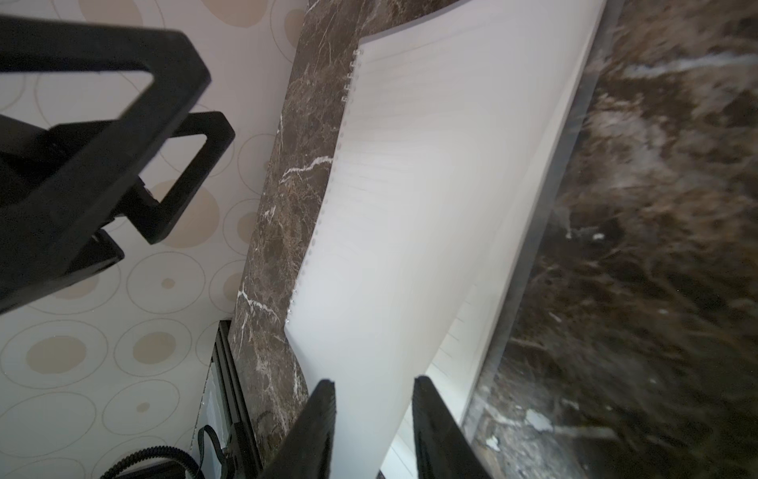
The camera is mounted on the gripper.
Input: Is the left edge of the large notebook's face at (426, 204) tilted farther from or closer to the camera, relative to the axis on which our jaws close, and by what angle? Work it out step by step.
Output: Normal (right, down, forward): x=-0.74, y=-0.16, z=-0.65
Line between the fingertips: x=1.00, y=0.01, z=0.02
Result: 49° farther
